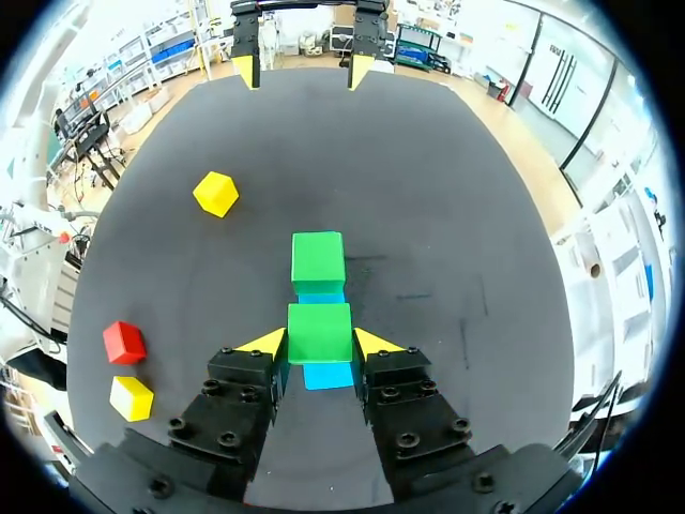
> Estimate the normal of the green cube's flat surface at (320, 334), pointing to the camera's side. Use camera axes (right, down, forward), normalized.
[0.10, -0.40, -0.91]
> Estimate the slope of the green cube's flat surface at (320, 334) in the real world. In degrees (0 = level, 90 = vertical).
2°
